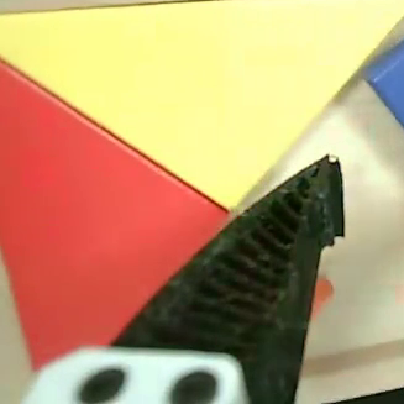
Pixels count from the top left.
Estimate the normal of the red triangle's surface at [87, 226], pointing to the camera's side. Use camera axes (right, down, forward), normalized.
x=-0.07, y=0.43, z=-0.90
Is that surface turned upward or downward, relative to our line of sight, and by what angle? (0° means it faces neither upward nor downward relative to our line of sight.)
down by 28°
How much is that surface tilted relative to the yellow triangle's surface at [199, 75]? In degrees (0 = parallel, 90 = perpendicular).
1°
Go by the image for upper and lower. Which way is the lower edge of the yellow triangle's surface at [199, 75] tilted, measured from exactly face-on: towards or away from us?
away
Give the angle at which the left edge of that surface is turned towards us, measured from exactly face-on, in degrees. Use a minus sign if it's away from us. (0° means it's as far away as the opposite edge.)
-4
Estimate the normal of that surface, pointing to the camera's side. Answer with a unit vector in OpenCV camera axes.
x=-0.05, y=0.43, z=-0.90
